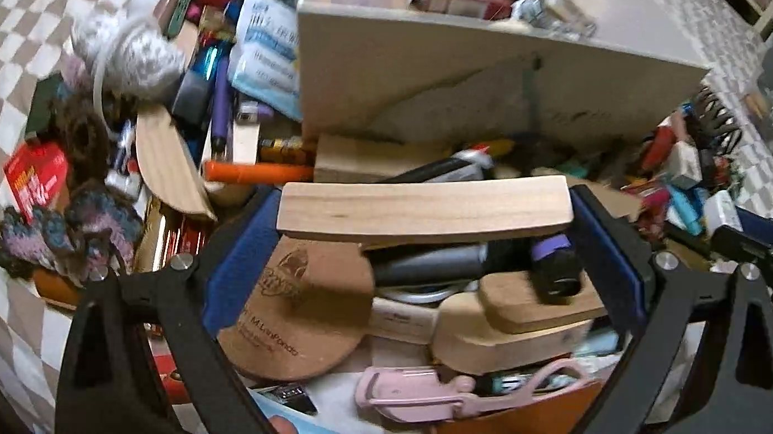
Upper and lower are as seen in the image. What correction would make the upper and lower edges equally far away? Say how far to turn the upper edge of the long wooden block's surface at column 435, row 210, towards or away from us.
turn it towards us by 21°
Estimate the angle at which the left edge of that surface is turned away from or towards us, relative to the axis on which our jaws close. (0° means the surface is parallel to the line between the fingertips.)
away from us by 4°
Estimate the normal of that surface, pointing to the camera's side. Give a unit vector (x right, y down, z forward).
[-0.13, -0.34, -0.93]
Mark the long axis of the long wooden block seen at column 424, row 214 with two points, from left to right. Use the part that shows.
column 277, row 207 and column 571, row 205
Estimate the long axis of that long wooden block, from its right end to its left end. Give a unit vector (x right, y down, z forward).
[-0.99, -0.01, 0.15]
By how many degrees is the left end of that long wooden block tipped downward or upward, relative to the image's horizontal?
0°
